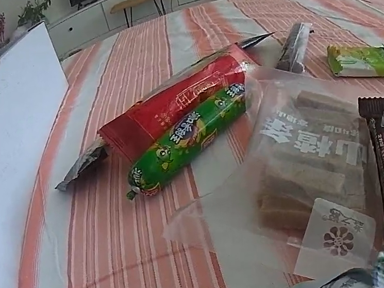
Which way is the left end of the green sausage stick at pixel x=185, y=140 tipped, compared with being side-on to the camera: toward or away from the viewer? toward the viewer
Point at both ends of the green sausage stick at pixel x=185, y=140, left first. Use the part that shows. x=128, y=197 and x=247, y=88
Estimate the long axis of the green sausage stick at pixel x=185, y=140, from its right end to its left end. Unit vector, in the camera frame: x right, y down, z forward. (-0.67, 0.62, -0.41)
